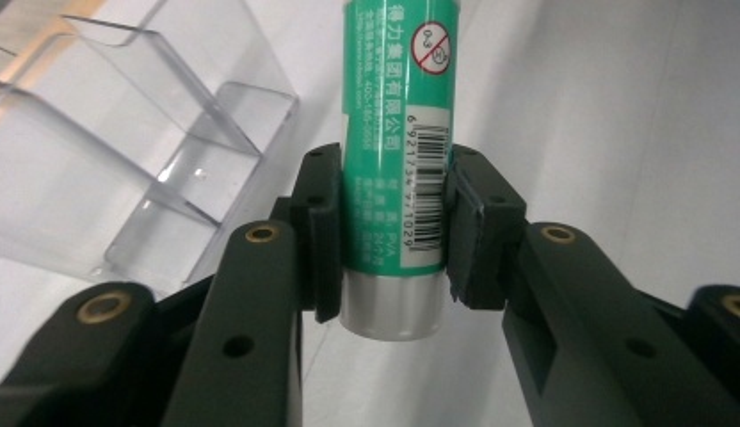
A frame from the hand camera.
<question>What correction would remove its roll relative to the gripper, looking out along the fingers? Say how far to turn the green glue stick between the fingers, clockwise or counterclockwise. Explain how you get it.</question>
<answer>Ends: upper x=396, y=0; lower x=396, y=341
Axis, lower to upper (right, down, forward): x=-0.01, y=-0.99, z=-0.15
Fingers: x=-0.02, y=-0.30, z=0.95
Result: Turn it 1 degree clockwise.</answer>
